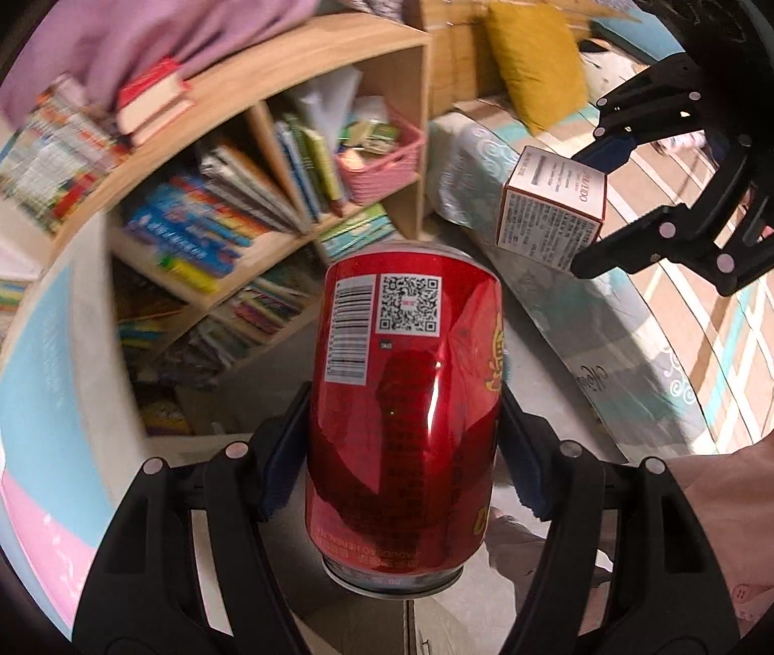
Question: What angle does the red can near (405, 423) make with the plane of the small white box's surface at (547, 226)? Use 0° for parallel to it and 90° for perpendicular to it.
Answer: 64 deg

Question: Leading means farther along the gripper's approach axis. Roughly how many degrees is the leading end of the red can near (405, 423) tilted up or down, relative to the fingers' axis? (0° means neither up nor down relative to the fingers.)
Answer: 61 deg up

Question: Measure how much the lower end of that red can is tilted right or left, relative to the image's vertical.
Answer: 5 deg left

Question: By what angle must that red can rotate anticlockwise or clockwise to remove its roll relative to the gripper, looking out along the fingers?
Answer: turn it 6 deg anticlockwise

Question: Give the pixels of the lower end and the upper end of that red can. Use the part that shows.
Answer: (387, 599) and (421, 242)

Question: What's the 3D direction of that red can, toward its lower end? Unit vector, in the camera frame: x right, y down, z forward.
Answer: (-0.10, 0.98, -0.19)

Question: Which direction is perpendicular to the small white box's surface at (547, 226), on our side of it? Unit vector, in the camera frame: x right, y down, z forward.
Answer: (-0.47, 0.80, -0.37)

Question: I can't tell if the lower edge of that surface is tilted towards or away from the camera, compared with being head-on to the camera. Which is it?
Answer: away

